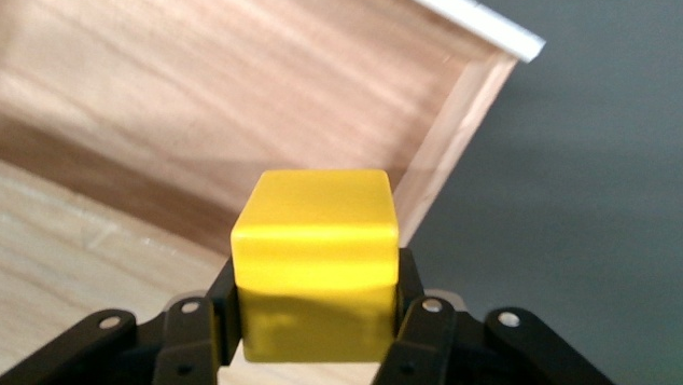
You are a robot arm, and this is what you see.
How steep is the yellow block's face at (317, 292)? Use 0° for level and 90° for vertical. 5°
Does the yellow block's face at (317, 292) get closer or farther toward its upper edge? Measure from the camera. Closer
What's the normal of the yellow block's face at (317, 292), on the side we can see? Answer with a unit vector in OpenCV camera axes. (-0.05, 0.41, -0.91)
